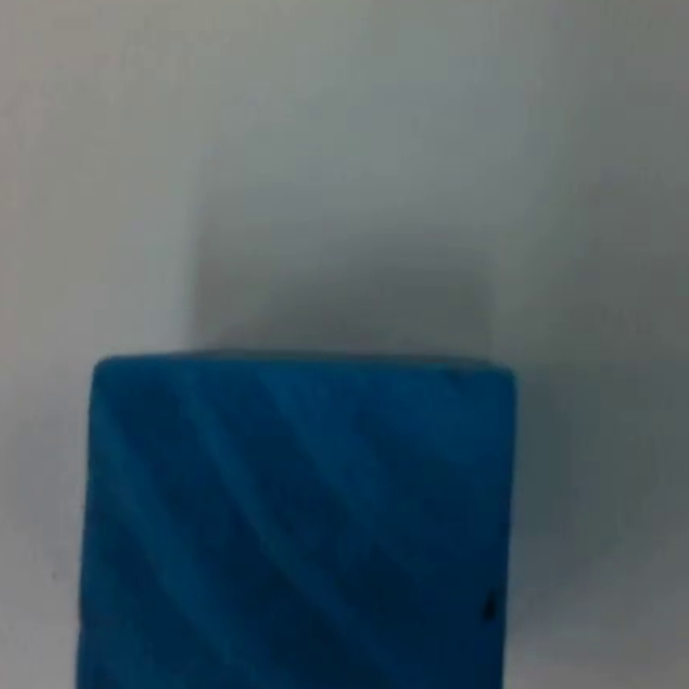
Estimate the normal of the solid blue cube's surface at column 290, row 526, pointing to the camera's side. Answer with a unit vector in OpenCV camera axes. [-0.08, -0.02, -1.00]
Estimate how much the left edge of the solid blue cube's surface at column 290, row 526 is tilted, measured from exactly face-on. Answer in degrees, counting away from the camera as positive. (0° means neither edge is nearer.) 8
